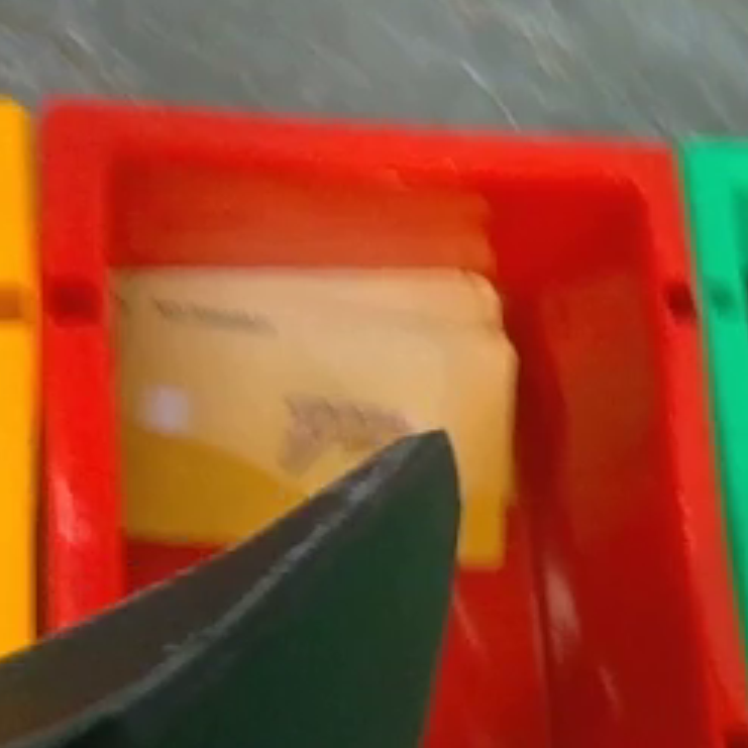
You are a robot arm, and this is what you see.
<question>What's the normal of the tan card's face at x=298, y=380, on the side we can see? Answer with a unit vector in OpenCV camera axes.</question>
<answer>[0.28, -0.18, -0.94]</answer>
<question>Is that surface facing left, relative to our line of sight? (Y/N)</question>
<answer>N</answer>
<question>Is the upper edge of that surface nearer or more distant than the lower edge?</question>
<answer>more distant</answer>
